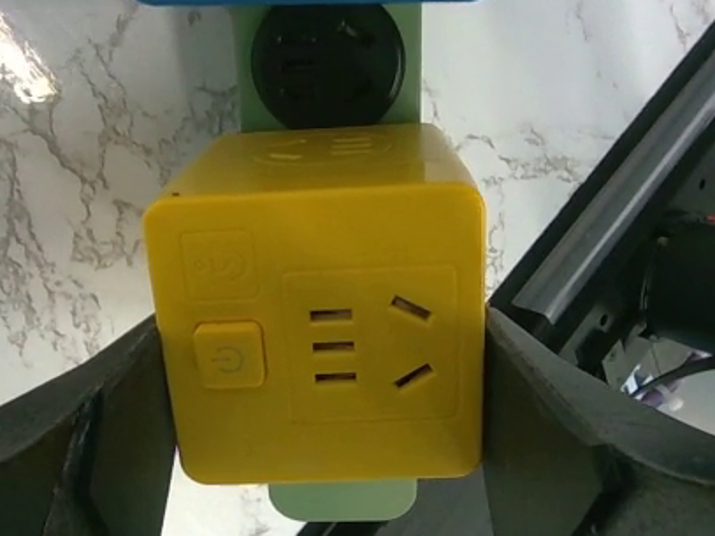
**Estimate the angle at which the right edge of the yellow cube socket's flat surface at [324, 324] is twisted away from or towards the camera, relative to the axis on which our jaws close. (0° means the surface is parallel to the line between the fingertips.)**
Away from the camera by 1°

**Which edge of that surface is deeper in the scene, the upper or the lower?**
The lower edge

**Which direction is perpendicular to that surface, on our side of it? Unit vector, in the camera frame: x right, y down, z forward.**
[0.04, 0.32, -0.95]

